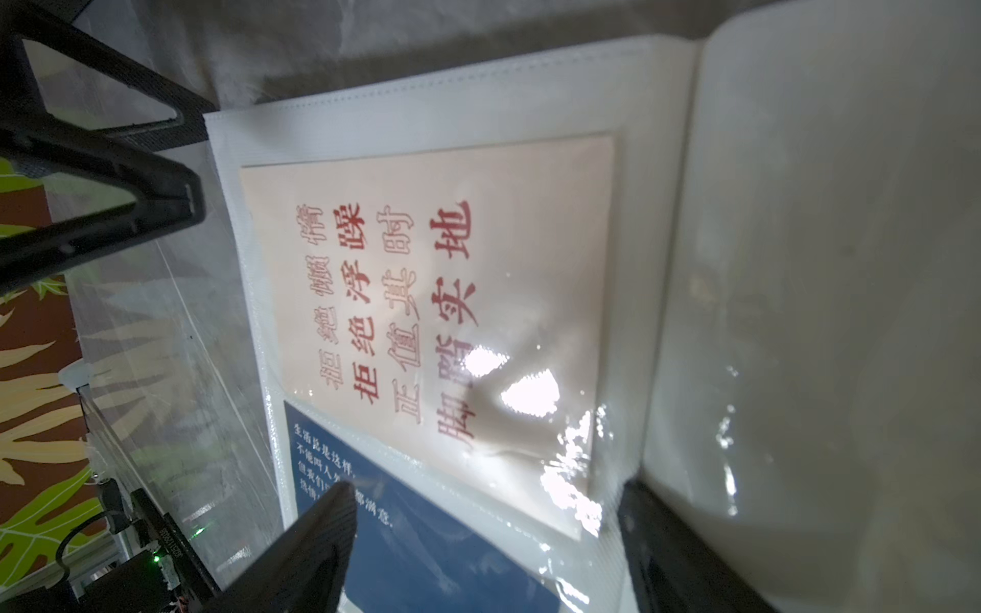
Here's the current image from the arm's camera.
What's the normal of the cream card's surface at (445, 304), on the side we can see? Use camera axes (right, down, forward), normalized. (-0.49, 0.29, -0.82)
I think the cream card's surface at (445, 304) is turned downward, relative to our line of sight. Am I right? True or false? True
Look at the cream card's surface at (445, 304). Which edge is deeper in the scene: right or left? Left
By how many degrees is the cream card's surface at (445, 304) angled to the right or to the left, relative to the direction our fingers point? 29° left
